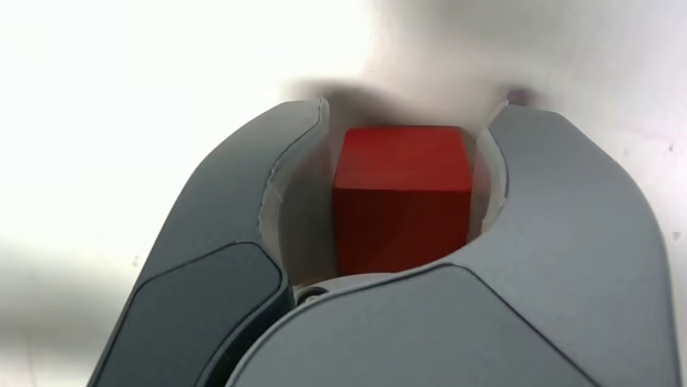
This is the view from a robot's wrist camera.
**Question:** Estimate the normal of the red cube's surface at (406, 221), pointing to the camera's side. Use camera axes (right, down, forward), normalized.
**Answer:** [-0.09, 0.44, -0.89]

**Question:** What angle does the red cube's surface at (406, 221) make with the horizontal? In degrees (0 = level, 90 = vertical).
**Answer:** 9 degrees

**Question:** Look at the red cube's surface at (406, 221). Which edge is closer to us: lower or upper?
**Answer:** upper

